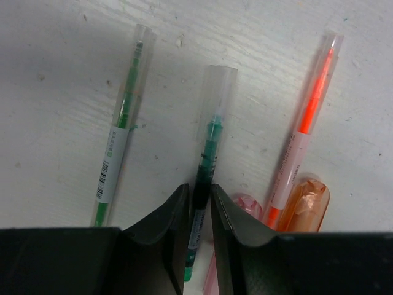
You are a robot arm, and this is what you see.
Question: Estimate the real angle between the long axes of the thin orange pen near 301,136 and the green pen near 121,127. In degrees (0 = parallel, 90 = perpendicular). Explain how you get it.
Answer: Ends: lower 268,227; upper 337,33
Axis, upper to lower (right, down, forward): [-0.23, 0.94, 0.25]
Other ends: upper 147,27; lower 96,226
Other axis, lower to upper: [0.33, -0.90, -0.28]
Result: 6°

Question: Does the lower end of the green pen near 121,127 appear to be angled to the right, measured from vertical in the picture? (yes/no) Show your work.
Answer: Ends: lower 96,226; upper 147,27
Result: No

